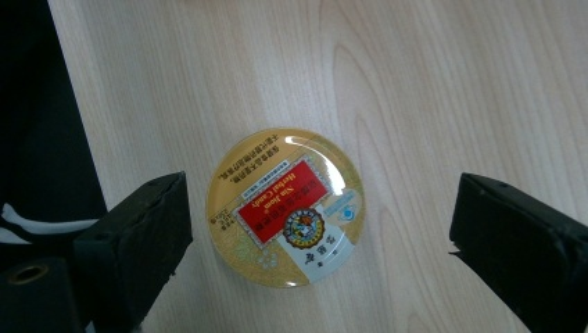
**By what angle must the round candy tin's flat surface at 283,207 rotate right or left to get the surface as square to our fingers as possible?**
Turn it left by 6 deg

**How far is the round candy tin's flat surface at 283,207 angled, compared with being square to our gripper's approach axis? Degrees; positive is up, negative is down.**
21

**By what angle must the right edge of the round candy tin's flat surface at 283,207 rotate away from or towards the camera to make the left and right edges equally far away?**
Turn it towards the camera by 4 deg

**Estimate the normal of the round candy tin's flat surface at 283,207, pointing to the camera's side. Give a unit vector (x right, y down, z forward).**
x=0.10, y=-0.05, z=-0.99

